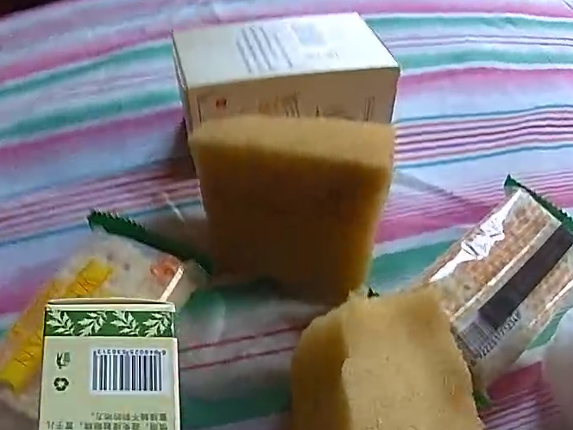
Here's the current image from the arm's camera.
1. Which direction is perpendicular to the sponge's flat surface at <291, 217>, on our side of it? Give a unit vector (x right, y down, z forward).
x=-0.25, y=0.51, z=-0.82
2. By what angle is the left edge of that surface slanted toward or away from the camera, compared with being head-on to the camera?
17 deg away from the camera.
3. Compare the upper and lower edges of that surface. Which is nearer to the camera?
The upper edge.
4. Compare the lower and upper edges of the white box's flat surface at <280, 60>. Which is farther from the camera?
The upper edge.
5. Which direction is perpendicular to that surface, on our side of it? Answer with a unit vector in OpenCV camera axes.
x=0.05, y=-0.63, z=-0.77
